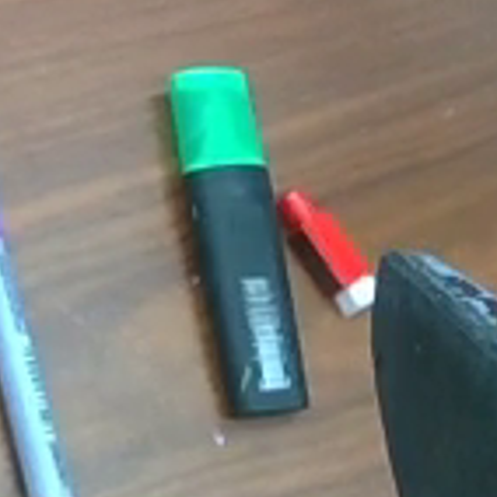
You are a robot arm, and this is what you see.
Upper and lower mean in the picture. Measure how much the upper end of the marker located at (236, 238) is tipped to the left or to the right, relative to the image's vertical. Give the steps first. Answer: Ends: upper (204, 65); lower (269, 418)
Result: 11 degrees left
